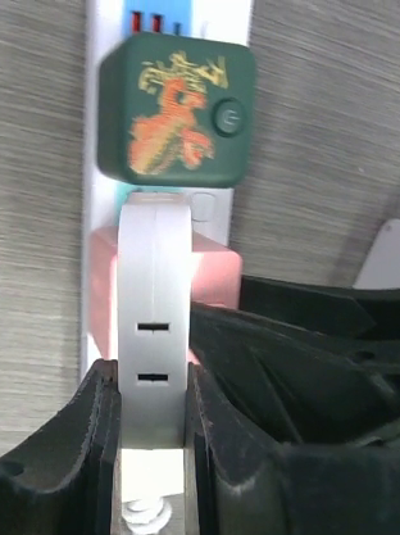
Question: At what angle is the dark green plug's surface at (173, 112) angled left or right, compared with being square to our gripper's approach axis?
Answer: 21° right.

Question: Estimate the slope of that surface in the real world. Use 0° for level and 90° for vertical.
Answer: 1°.

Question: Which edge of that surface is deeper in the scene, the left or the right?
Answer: Right.

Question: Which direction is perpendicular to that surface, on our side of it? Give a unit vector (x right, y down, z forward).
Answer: (0.38, 0.22, -0.90)

